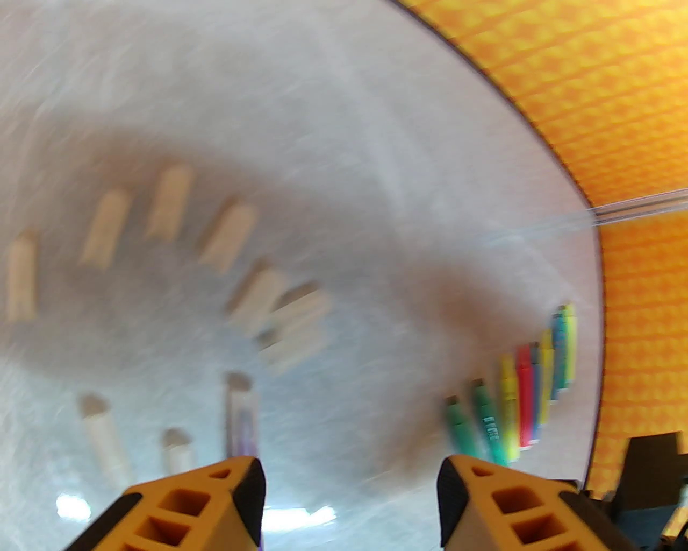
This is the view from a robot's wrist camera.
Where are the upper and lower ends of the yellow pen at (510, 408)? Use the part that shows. (506, 353) and (511, 461)
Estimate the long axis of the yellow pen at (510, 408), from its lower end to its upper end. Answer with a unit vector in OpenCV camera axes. [-0.15, -0.98, 0.09]
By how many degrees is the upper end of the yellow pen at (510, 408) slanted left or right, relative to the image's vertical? left by 2 deg
